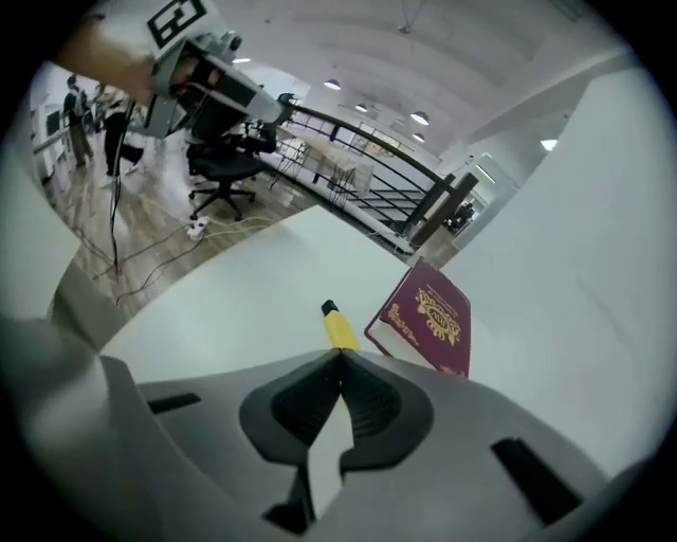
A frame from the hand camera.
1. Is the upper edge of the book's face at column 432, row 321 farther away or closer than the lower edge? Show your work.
Normal (right, down, forward): (0.39, -0.62, -0.68)
Result: farther away
